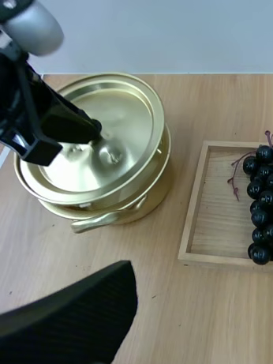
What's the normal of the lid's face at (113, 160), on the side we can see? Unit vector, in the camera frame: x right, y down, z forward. (-0.39, -0.43, -0.81)
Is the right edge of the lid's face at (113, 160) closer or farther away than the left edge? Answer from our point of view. Closer
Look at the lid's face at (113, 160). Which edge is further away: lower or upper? Upper
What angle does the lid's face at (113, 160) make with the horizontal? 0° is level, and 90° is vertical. 3 degrees
